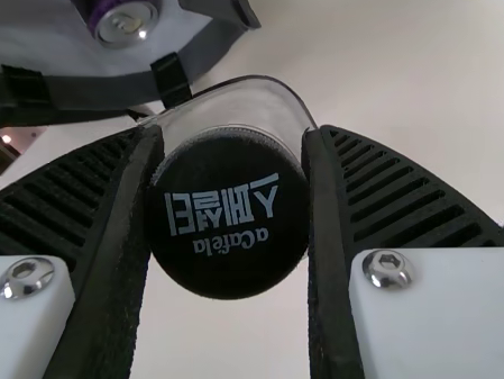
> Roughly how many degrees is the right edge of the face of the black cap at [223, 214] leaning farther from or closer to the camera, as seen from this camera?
4° closer
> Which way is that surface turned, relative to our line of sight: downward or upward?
down
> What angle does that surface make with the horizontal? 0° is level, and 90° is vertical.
12°
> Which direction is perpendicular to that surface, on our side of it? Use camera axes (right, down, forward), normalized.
x=-0.01, y=0.18, z=-0.98
